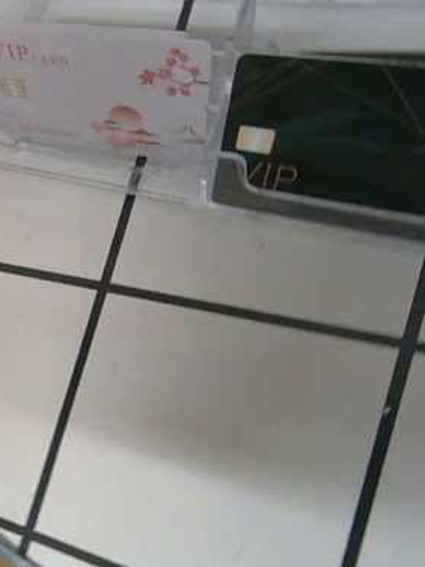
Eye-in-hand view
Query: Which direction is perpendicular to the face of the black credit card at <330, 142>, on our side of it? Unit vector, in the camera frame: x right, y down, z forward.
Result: (-0.28, 0.67, -0.68)
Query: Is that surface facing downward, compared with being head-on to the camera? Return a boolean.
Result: True
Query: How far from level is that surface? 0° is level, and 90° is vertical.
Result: 63 deg.
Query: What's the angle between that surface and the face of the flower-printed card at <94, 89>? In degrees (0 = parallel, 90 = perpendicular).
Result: 13 deg.
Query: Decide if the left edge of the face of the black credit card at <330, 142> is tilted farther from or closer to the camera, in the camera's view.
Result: Farther from the camera.
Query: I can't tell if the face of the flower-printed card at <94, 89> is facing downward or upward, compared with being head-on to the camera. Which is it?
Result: Downward.
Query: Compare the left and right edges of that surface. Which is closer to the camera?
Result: The right edge.
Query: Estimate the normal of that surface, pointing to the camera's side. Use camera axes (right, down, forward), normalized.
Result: (-0.30, 0.81, -0.51)
